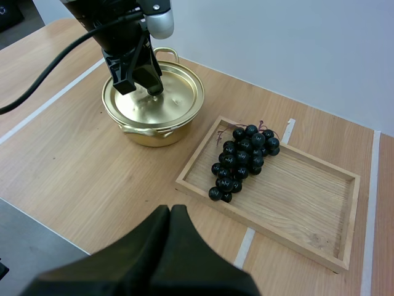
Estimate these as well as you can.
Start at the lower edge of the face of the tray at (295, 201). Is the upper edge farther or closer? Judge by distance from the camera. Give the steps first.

Normal (right, down, forward): (0.05, -0.57, -0.82)
Result: Farther.

